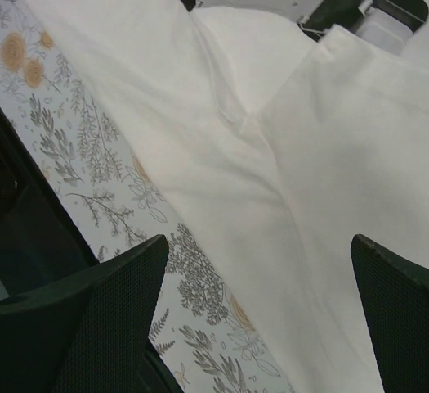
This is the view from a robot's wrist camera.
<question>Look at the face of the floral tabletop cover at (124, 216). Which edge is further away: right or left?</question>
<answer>Left</answer>
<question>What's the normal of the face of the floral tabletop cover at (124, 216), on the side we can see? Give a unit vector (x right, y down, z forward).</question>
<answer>[-0.50, 0.05, -0.86]</answer>
